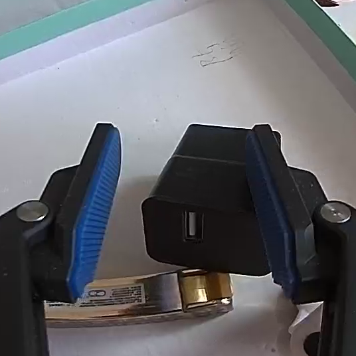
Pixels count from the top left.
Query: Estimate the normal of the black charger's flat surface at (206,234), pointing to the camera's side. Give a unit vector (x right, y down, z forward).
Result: x=-0.30, y=0.55, z=-0.78
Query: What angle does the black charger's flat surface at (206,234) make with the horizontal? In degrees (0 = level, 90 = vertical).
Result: 58 degrees
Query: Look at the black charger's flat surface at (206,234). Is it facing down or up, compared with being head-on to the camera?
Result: down
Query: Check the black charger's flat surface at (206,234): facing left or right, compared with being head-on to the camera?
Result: left
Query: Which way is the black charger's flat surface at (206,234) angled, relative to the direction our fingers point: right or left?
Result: left
